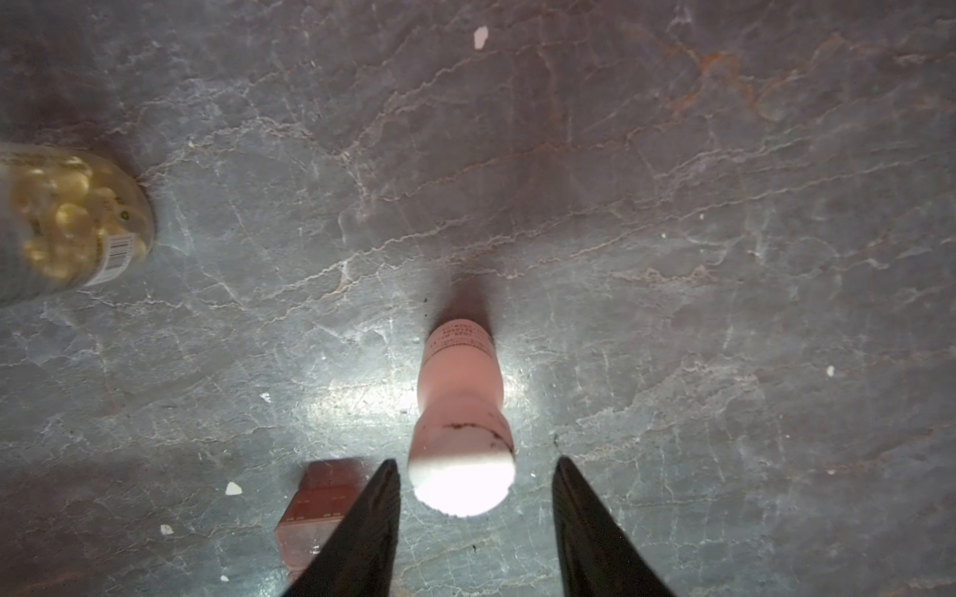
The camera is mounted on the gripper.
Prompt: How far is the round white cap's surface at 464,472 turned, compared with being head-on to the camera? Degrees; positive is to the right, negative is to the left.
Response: 1

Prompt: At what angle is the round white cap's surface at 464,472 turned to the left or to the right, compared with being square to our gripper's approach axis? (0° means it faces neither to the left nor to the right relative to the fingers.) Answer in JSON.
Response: {"direction": "right", "degrees": 2}

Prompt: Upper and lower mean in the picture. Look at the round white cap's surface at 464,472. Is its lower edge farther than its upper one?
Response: yes

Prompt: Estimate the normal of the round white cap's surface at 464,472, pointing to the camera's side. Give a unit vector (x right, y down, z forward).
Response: [0.05, 0.31, -0.95]

